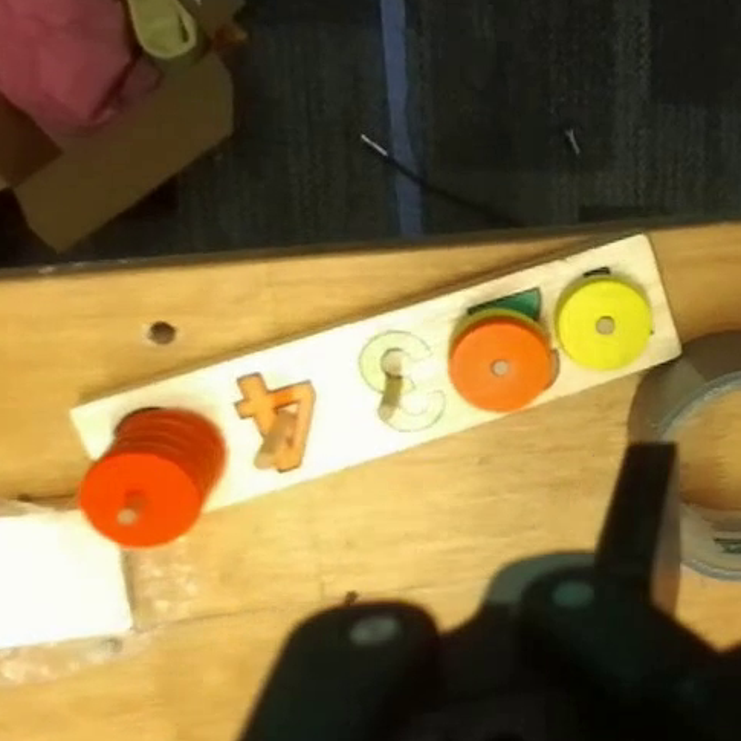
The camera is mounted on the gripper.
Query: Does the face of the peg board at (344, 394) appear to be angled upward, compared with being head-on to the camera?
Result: no
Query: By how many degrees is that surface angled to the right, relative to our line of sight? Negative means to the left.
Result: -12
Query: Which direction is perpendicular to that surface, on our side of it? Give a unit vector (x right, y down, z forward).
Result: [-0.18, 0.37, -0.91]
